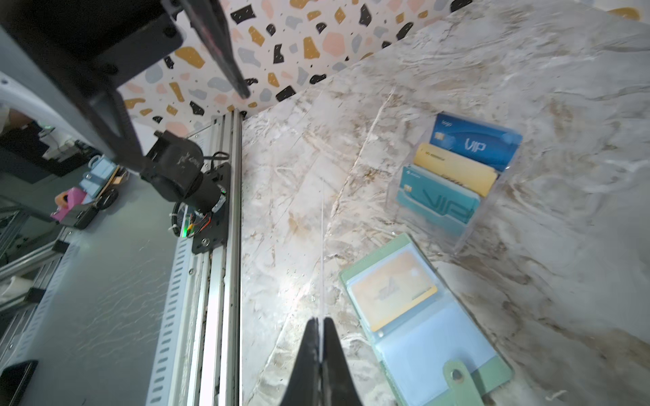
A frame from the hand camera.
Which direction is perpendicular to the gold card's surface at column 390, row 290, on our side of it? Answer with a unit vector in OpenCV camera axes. x=-0.34, y=-0.53, z=-0.78
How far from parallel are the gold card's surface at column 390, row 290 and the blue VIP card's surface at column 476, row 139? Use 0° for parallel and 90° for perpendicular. 66°.
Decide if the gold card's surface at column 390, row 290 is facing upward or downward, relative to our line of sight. Up.
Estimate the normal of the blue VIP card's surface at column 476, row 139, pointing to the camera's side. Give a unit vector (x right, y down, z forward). x=-0.77, y=0.43, z=-0.48
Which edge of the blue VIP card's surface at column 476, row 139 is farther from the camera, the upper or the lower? Lower.
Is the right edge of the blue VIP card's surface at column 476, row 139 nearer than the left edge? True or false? True.
